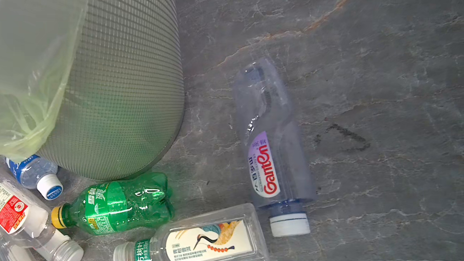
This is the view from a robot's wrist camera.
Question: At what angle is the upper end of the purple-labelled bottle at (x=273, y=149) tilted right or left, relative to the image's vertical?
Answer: left by 14 degrees

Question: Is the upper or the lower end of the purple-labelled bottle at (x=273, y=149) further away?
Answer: upper

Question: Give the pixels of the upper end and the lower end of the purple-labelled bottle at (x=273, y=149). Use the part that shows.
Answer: (x=252, y=62) and (x=294, y=235)

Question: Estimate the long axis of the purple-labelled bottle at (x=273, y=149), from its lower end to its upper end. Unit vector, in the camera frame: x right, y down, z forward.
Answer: (-0.21, -0.88, 0.43)

